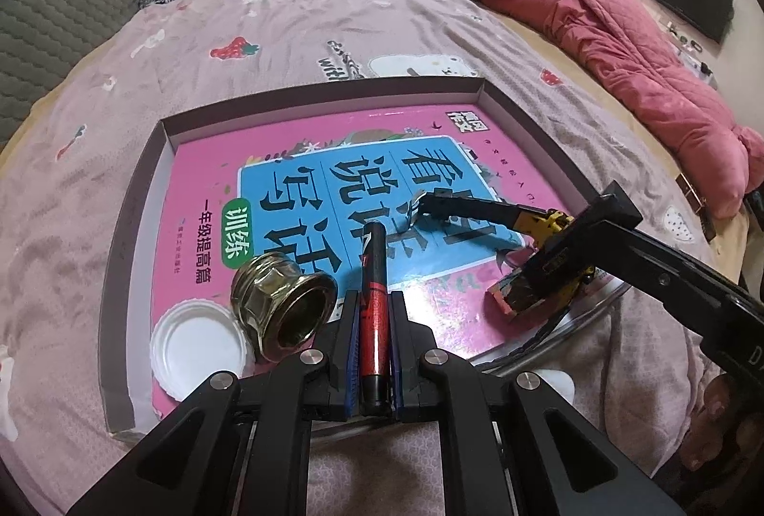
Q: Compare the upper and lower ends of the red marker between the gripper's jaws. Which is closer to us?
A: The lower end
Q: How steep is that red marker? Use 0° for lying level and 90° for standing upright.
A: 1 degree
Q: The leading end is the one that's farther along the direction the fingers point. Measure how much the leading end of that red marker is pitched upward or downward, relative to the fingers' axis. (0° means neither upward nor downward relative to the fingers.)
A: 37 degrees upward
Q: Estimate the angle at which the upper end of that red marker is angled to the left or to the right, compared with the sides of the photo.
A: 1 degree to the left
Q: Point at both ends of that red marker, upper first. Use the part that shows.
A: x=373, y=221 and x=376, y=415
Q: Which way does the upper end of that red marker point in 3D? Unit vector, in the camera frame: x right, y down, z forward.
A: [-0.02, -0.86, 0.51]
